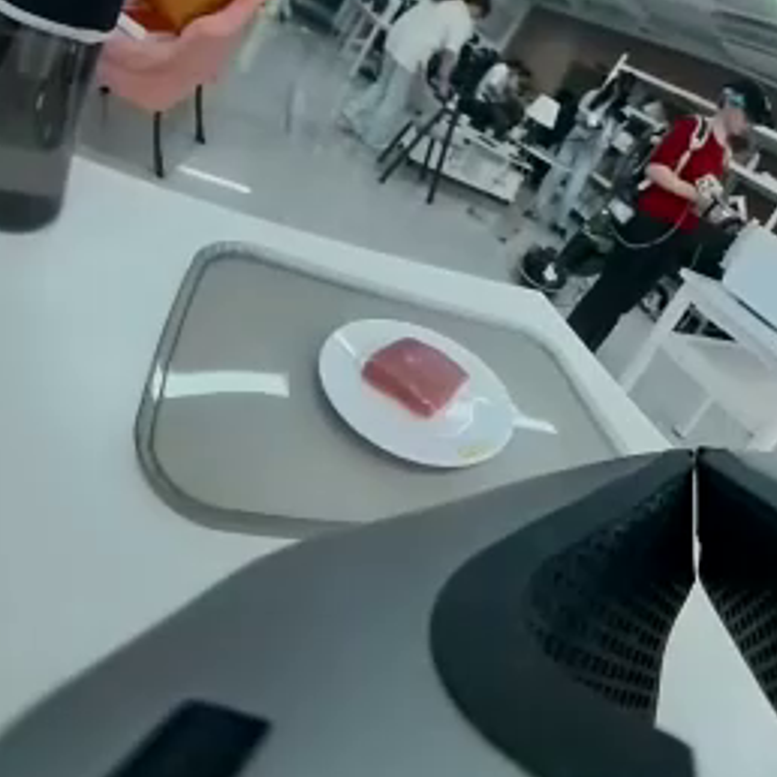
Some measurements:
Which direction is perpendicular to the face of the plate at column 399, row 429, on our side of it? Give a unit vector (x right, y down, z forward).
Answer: x=0.35, y=-0.68, z=-0.65
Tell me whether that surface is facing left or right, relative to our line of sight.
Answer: Right
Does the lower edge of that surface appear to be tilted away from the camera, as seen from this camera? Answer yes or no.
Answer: No
